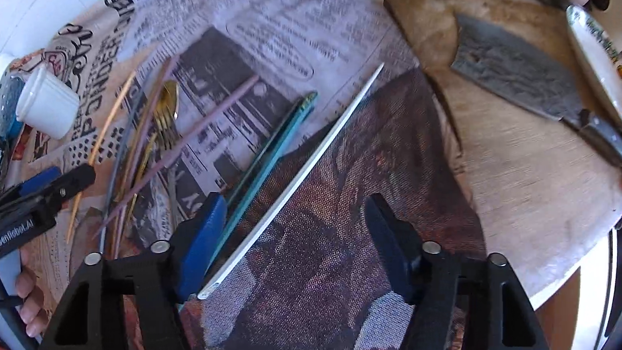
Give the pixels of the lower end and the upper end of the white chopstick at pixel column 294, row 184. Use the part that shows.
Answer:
column 199, row 299 and column 383, row 63
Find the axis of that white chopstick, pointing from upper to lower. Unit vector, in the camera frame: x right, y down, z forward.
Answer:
(-0.60, 0.79, -0.12)
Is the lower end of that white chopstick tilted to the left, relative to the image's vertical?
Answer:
Yes.
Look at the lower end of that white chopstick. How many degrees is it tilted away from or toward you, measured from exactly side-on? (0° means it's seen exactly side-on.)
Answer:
Toward me by 4°.
